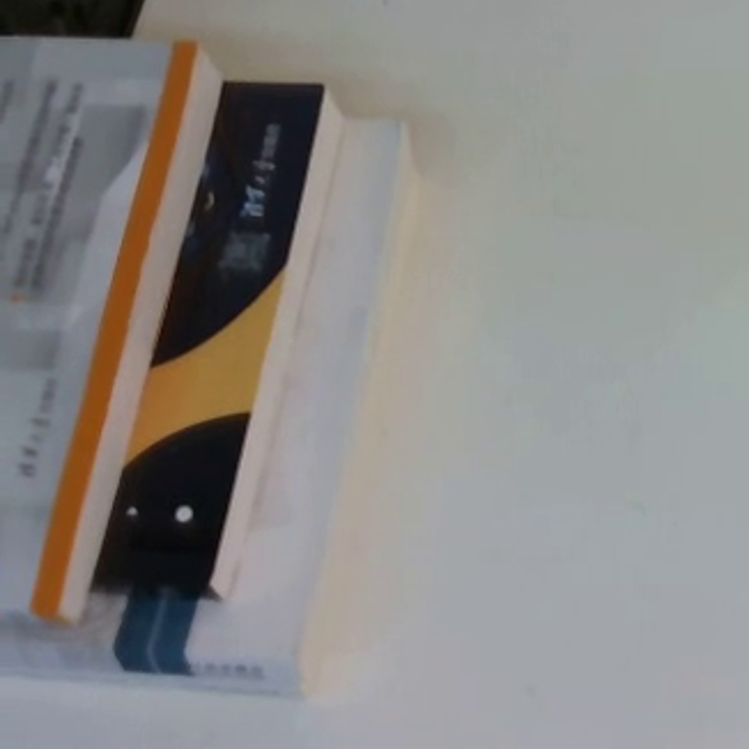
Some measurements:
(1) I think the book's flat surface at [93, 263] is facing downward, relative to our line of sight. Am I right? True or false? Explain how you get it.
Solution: Normal (right, down, forward): (-0.24, -0.40, -0.89)
Result: False
